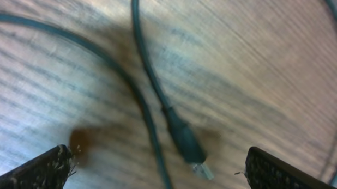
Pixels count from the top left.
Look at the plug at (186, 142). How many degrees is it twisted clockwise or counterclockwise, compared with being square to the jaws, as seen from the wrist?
counterclockwise by 29°

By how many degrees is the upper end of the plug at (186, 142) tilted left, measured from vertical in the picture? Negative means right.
29

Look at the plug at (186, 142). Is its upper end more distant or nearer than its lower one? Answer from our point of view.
nearer

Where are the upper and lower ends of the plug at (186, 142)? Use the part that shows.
(167, 108) and (207, 181)

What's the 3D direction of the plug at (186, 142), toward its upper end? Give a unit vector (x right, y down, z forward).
x=-0.46, y=-0.85, z=-0.25

